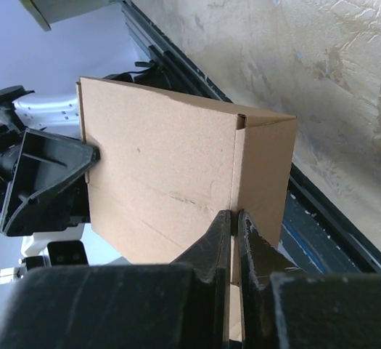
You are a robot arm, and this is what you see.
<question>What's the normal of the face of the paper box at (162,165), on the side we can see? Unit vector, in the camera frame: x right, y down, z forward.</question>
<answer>(-0.76, 0.19, -0.62)</answer>
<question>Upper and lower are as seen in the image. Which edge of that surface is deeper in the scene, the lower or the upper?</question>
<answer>Lower.</answer>
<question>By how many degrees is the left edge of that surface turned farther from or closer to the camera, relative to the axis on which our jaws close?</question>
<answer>Farther by 40°.</answer>
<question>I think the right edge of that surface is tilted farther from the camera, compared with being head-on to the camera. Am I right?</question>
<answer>No.</answer>
